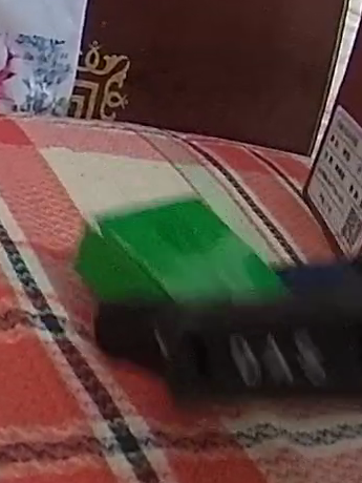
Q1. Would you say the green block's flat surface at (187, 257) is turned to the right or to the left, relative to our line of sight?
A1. To the right.

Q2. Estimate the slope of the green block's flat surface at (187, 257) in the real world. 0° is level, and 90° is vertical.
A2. 3°.

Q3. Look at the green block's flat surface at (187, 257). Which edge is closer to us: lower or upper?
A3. The lower edge.

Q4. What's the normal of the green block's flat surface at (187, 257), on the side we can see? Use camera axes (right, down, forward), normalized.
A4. (0.35, -0.84, -0.41)

